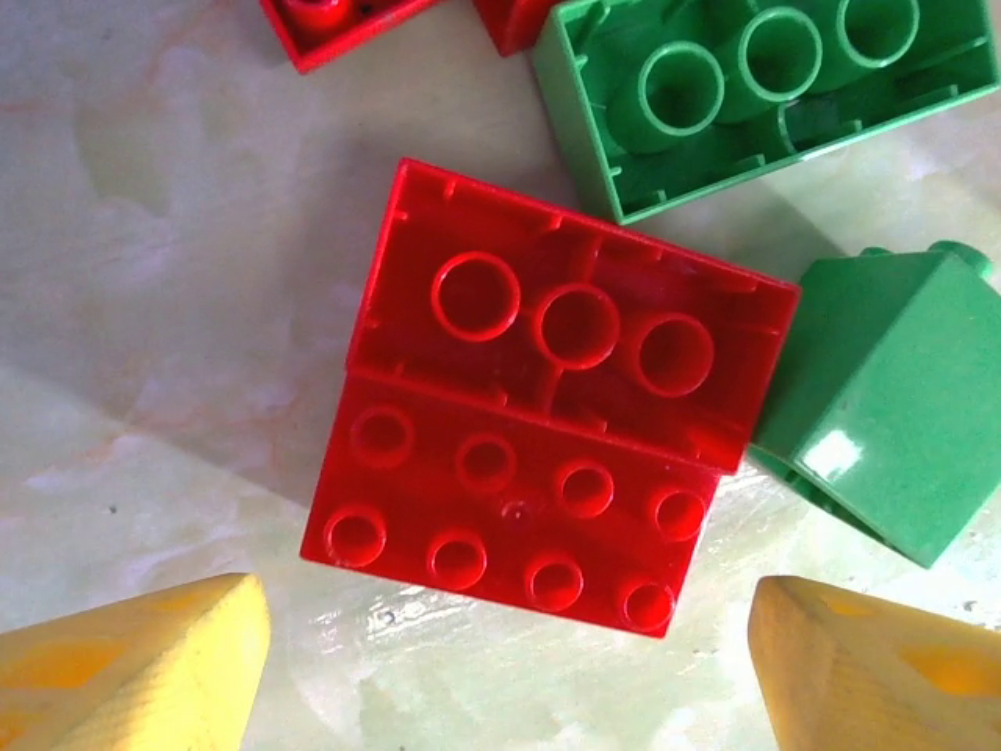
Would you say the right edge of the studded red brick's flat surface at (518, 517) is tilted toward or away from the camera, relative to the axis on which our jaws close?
Away.

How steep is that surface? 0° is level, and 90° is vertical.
2 deg.

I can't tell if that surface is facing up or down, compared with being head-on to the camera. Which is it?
Down.

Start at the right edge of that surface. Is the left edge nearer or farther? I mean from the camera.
Nearer.

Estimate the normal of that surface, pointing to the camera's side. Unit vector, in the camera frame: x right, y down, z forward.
(0.12, 0.18, -0.98)

